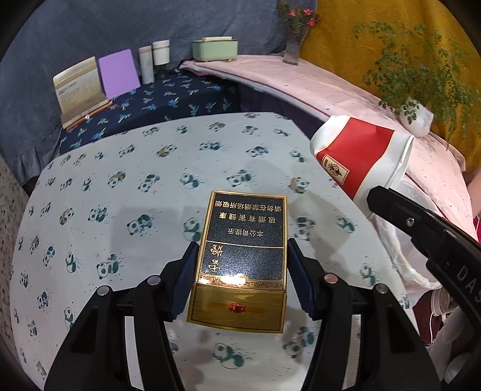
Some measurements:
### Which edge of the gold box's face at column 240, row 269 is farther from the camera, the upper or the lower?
Upper

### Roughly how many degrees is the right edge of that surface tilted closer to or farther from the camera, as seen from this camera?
Farther by 1 degree

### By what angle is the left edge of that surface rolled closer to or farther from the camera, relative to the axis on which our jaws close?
0 degrees

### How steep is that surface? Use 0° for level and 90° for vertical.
7 degrees

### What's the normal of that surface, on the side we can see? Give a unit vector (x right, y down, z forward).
(0.01, -0.54, -0.84)

